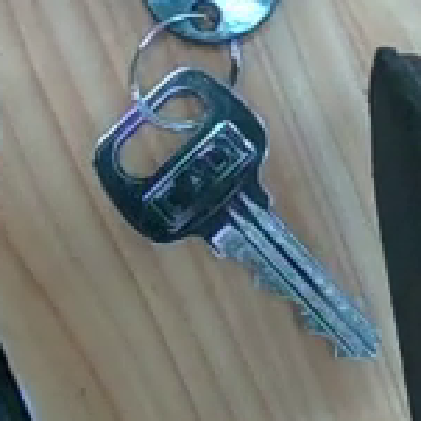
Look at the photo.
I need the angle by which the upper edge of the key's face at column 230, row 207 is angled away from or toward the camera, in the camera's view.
Toward by 6°.

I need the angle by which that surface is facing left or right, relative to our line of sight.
Right by 13°.

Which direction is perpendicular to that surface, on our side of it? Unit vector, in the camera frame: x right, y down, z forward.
[0.21, 0.11, -0.97]

